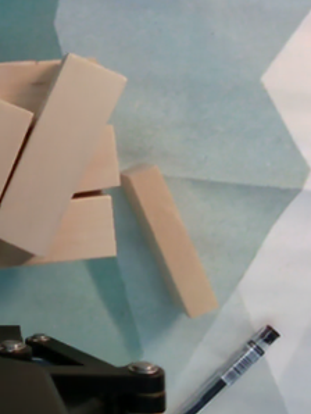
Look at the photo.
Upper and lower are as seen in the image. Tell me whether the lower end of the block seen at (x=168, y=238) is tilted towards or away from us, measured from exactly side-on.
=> away
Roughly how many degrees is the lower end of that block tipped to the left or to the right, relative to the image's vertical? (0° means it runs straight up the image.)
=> right by 24 degrees
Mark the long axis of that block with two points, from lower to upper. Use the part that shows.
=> (x=202, y=314) and (x=135, y=167)
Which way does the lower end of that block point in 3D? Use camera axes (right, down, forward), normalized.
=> x=0.38, y=0.90, z=0.20
